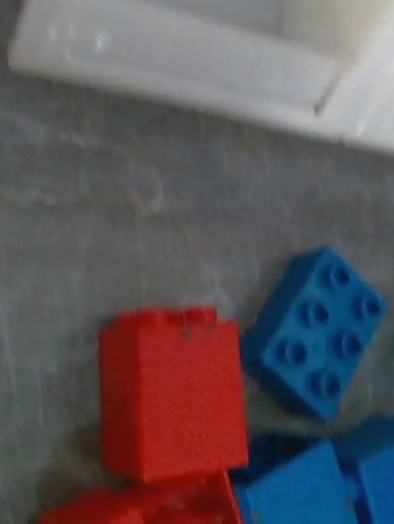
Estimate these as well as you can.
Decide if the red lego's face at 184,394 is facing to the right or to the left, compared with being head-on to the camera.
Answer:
To the right.
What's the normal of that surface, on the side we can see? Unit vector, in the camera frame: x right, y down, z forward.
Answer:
(0.46, -0.14, -0.88)
